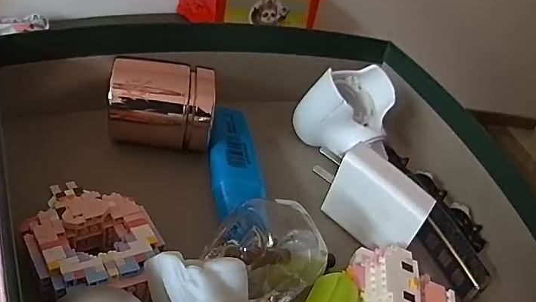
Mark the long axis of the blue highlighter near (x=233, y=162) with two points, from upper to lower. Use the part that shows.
(x=226, y=105) and (x=238, y=220)
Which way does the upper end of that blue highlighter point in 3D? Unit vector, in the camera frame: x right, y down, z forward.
x=-0.11, y=-0.57, z=0.82
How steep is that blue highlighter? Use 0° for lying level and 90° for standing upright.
1 deg.
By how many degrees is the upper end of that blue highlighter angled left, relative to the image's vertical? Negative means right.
6
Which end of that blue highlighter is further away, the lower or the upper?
Upper.
